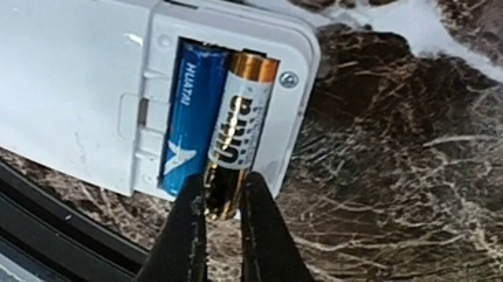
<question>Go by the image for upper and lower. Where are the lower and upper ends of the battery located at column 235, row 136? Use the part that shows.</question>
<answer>column 214, row 217 and column 256, row 54</answer>
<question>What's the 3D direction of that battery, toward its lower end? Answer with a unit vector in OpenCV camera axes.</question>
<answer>x=-0.22, y=0.82, z=0.53</answer>
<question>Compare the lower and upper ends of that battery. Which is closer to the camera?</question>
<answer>The upper end.</answer>
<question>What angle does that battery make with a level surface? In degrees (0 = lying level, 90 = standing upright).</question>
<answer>6 deg.</answer>
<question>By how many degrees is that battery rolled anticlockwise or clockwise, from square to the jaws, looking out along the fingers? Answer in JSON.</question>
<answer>{"direction": "clockwise", "degrees": 12}</answer>
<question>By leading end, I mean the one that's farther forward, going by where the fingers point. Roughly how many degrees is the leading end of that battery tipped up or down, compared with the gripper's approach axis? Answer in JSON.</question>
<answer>{"direction": "up", "degrees": 75}</answer>
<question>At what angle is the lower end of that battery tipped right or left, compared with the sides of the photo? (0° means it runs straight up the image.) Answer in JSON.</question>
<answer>{"direction": "left", "degrees": 14}</answer>
